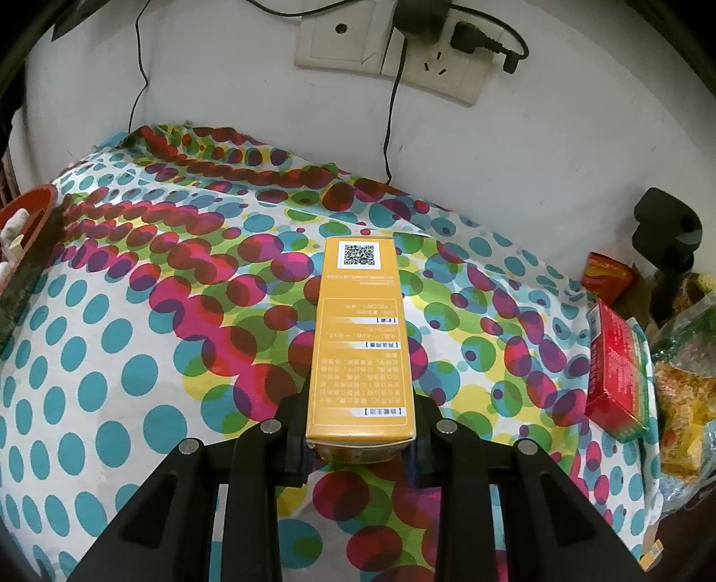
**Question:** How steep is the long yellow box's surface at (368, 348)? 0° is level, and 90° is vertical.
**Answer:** 9°

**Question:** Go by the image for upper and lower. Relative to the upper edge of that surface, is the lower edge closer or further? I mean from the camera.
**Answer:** closer

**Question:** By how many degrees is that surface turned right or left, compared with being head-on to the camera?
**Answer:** right by 3°

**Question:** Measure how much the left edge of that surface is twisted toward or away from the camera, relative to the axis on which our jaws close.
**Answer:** toward by 1°

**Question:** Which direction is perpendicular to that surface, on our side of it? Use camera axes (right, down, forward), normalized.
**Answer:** (0.02, -0.66, -0.76)

